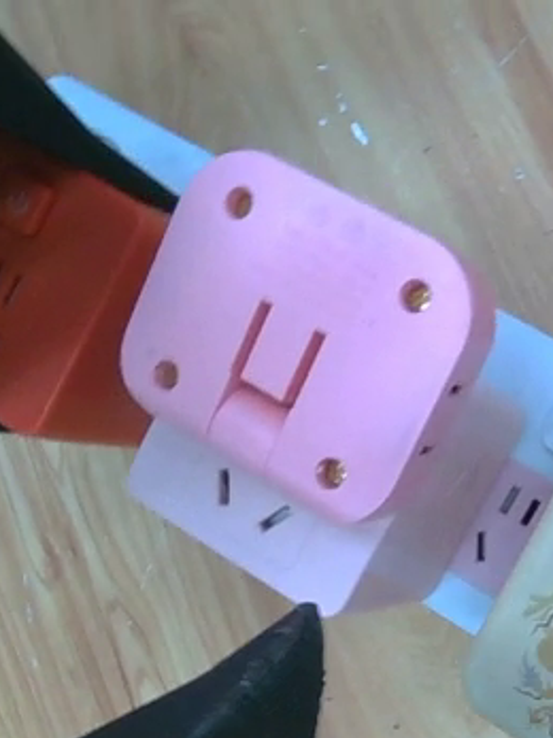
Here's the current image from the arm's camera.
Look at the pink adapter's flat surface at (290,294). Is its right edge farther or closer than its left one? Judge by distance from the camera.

closer

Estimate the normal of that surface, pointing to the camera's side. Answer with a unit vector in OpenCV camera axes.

[-0.47, -0.05, -0.88]

